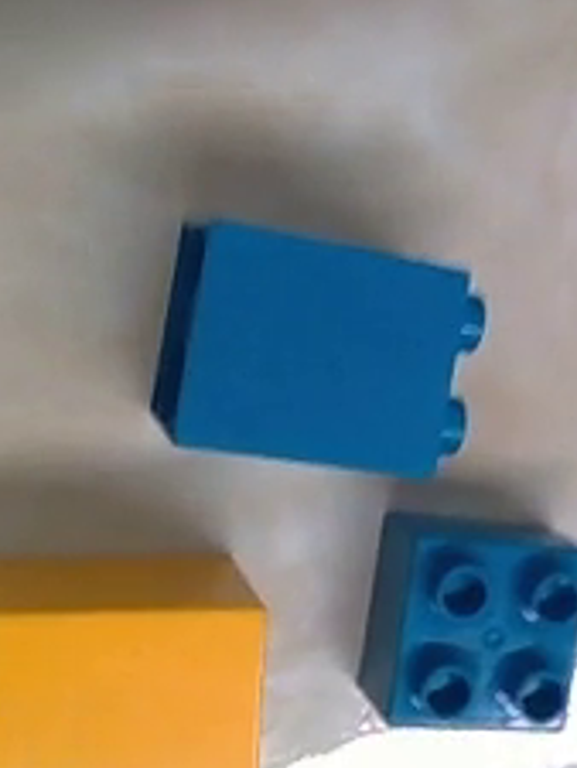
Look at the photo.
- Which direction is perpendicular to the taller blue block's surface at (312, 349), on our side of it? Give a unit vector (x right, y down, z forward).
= (0.18, 0.10, -0.98)
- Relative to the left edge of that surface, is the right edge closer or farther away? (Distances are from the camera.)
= farther away
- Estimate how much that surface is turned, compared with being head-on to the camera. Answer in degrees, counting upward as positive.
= -4
